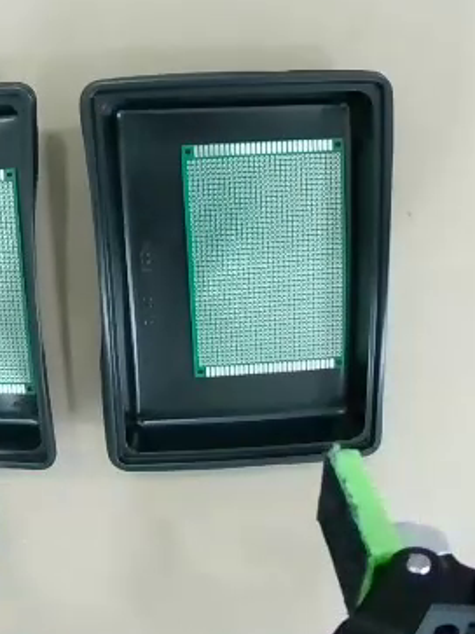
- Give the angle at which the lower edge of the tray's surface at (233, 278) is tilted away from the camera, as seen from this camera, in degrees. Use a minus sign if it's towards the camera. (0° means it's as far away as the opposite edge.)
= 15
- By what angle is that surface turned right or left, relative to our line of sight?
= 8° right
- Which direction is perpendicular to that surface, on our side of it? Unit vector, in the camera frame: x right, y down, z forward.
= x=0.13, y=0.31, z=-0.94
